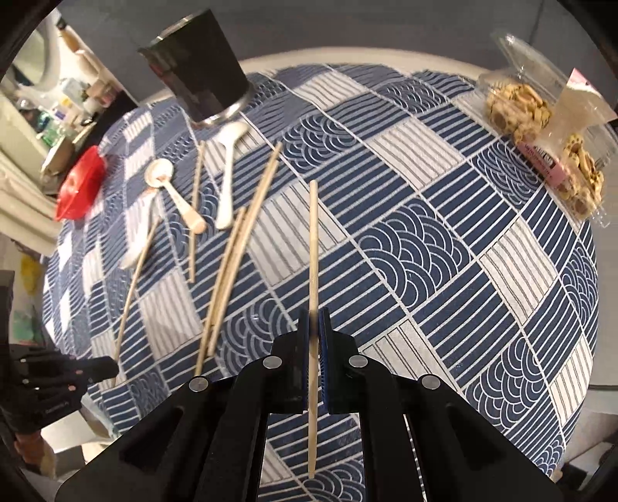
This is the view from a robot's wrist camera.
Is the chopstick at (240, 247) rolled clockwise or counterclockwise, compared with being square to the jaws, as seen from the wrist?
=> Clockwise
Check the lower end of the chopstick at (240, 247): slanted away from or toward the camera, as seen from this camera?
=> Toward the camera
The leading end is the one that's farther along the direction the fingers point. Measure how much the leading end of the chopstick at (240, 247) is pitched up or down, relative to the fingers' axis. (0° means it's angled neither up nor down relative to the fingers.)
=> 60 deg up
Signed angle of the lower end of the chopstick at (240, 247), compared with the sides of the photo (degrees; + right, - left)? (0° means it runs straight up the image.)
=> -19
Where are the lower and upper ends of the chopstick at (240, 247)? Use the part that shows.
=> (208, 355) and (281, 142)
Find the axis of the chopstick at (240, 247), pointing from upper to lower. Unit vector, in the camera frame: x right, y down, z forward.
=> x=-0.25, y=0.93, z=-0.27
